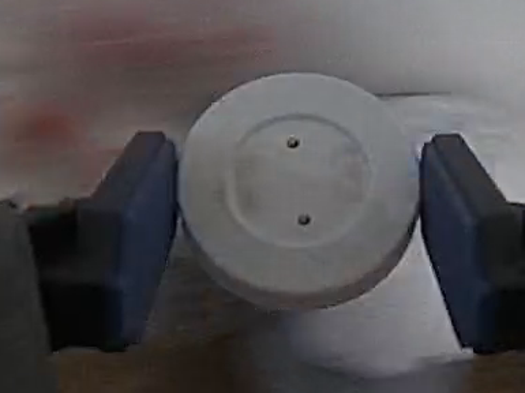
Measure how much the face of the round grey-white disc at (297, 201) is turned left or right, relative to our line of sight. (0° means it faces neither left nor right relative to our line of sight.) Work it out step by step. Normal (right, down, forward): (-0.03, -0.42, -0.91)
Result: 0°.
